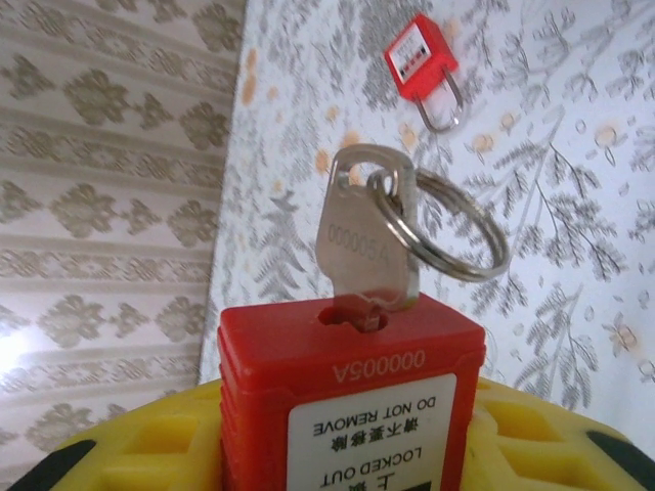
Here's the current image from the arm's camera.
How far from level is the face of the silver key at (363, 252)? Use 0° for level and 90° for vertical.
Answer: 1°
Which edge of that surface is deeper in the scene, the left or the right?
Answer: left
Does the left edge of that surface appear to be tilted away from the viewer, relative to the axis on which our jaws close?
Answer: yes
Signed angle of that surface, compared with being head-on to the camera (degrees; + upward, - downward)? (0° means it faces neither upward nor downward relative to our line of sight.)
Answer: 6
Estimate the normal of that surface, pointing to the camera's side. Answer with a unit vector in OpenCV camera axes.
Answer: (-0.77, -0.09, -0.63)
